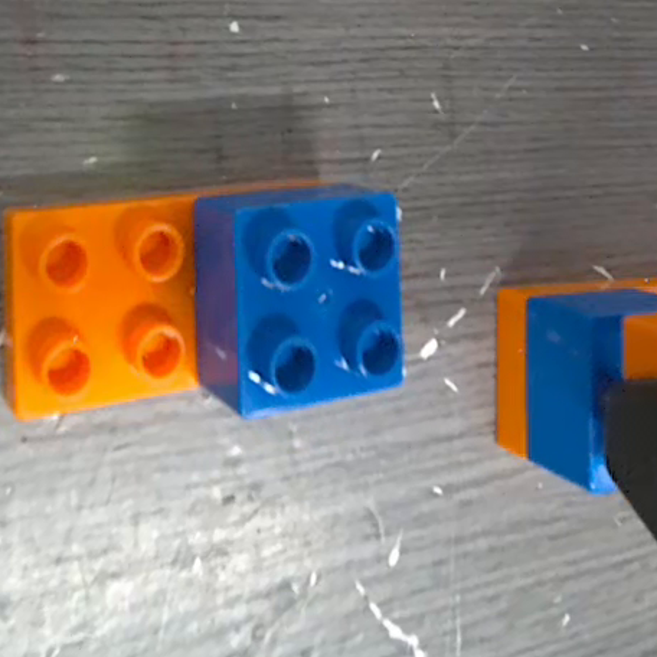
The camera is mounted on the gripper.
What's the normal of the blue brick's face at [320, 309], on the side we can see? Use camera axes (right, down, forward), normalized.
[0.48, 0.17, -0.86]
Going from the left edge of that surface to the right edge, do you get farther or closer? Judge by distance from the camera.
farther
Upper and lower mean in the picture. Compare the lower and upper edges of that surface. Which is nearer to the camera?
the upper edge
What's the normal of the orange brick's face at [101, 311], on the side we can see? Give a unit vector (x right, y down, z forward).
[0.44, 0.12, -0.89]
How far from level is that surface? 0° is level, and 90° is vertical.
6 degrees
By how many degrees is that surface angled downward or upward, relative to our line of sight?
7 degrees downward
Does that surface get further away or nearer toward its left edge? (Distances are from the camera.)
nearer
